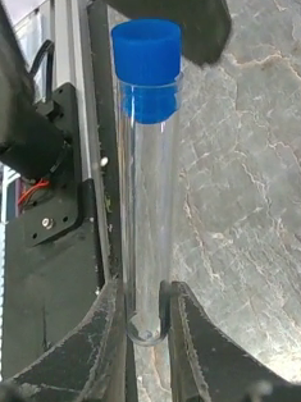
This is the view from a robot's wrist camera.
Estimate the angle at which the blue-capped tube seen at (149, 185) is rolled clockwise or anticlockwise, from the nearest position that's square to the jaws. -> 2° clockwise.
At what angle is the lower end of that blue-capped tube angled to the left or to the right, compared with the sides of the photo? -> 1° to the left.
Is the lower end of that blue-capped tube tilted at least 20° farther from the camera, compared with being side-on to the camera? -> Yes.
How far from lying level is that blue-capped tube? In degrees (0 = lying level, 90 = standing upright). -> 50°.
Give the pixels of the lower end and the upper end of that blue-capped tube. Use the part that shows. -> (145, 345) and (153, 19)
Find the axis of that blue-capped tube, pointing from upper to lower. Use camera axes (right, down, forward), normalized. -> (-0.02, 0.79, 0.61)
